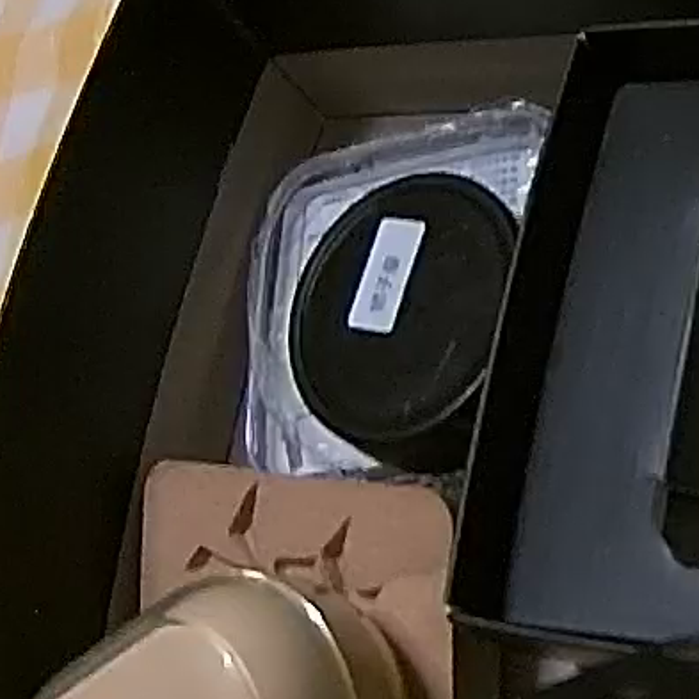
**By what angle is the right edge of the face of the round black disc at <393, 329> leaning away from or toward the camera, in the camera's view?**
toward the camera by 38 degrees

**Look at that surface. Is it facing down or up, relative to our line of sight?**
up

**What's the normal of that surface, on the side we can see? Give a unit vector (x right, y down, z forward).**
[-0.60, -0.34, -0.73]

